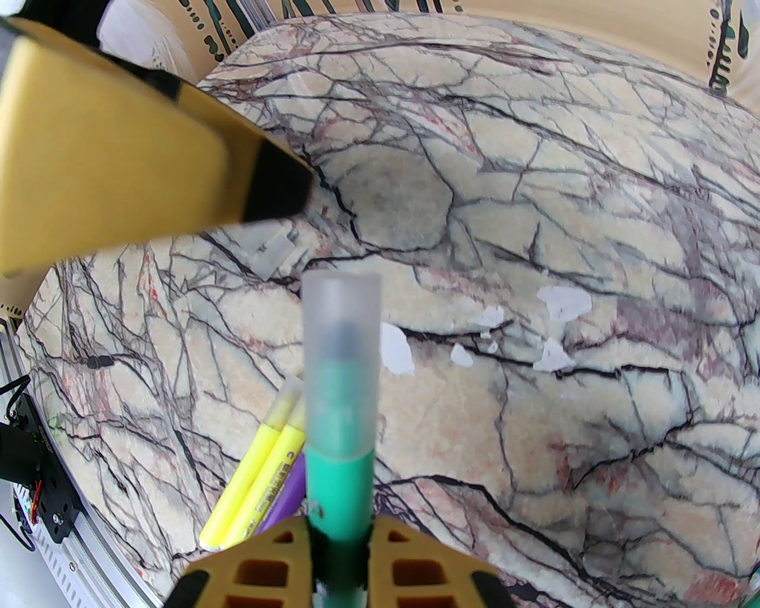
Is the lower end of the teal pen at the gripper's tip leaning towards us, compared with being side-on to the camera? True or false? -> false
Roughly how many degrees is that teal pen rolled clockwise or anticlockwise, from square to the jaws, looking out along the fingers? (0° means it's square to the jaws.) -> 1 deg clockwise
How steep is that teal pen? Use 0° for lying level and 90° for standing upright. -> 34 deg
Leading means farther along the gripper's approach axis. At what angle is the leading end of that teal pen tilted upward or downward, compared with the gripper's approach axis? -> 72 deg up
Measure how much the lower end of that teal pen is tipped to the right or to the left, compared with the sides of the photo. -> 0 deg
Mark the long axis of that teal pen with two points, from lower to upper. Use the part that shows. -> <341, 607> and <342, 270>
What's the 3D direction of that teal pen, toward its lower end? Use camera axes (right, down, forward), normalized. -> [-0.02, 0.99, 0.16]
